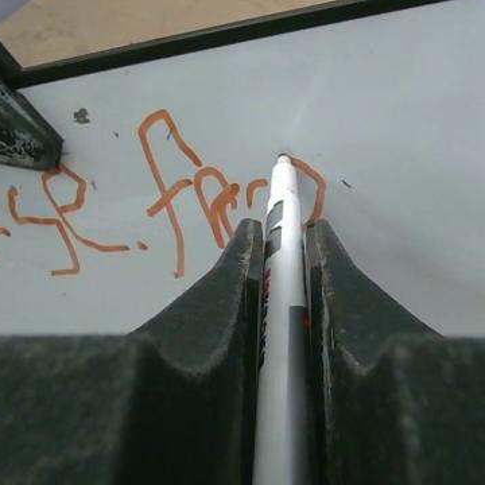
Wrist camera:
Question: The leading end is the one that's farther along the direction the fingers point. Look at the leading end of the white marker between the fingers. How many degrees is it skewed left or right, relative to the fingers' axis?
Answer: Left by 1 degree.

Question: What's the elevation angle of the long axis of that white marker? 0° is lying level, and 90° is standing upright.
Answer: 28 degrees.

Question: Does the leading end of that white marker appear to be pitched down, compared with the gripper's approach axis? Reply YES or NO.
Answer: YES

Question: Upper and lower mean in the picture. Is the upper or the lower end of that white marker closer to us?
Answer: Lower.

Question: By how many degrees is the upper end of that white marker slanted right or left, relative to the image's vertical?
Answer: 0 degrees.

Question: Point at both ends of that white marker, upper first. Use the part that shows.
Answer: 284,155 and 283,484

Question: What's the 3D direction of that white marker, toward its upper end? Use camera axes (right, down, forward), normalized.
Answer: (0.06, -0.47, 0.88)

